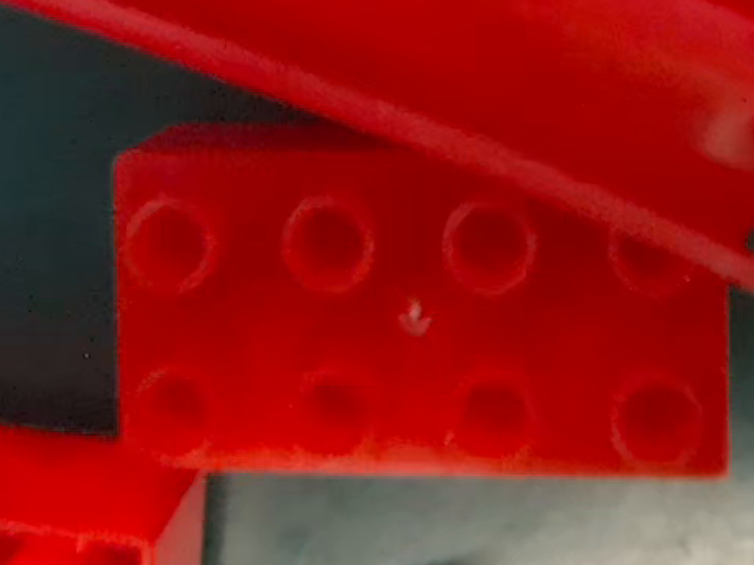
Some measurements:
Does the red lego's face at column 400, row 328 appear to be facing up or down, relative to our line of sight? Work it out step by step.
Normal (right, down, forward): (-0.12, 0.23, -0.97)
Result: down
